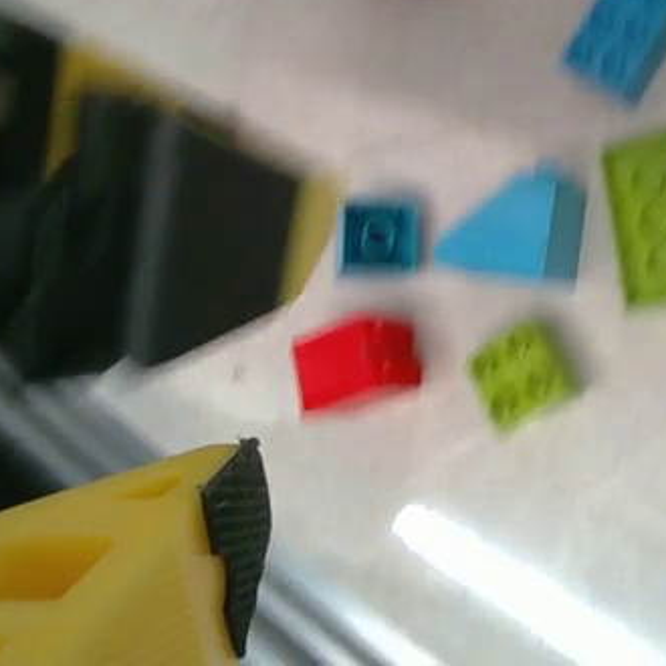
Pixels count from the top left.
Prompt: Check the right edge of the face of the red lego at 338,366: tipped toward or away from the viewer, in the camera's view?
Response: toward

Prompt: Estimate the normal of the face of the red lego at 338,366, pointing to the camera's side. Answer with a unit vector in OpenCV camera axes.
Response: (-0.62, -0.08, -0.78)

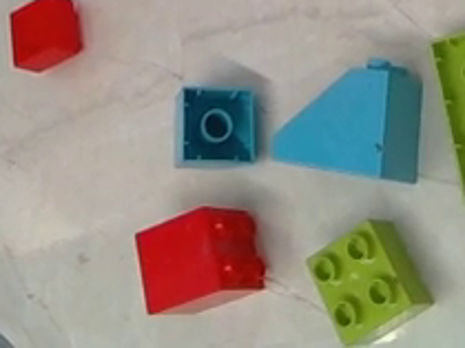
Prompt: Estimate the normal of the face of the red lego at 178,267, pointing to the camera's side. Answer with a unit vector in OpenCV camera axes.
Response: (-0.56, -0.05, -0.83)

